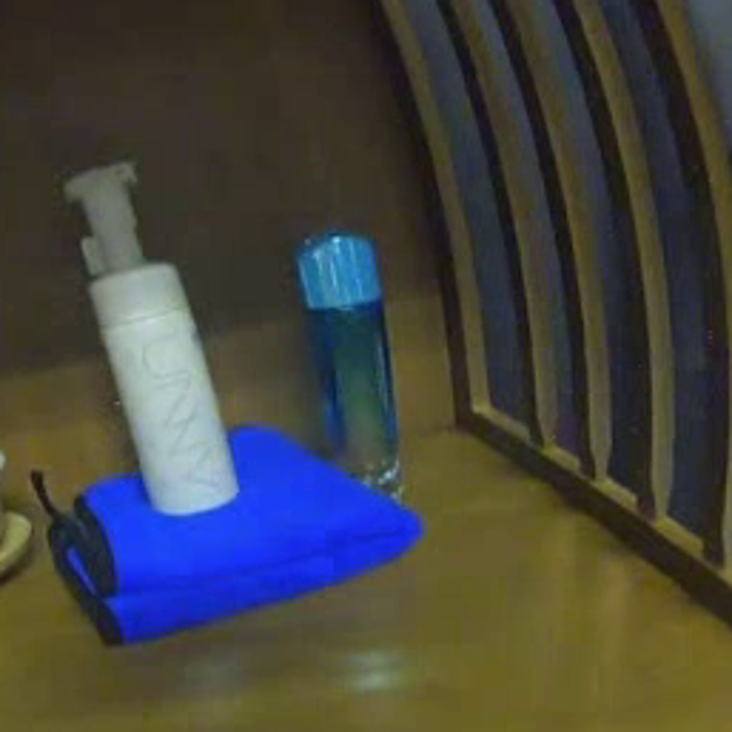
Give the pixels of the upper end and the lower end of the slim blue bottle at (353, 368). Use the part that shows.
(320, 232) and (376, 504)
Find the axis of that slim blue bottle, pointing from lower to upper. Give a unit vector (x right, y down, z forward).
(-0.15, -0.92, -0.36)
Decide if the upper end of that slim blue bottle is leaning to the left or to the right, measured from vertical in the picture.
Left
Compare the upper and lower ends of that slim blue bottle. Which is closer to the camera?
Upper
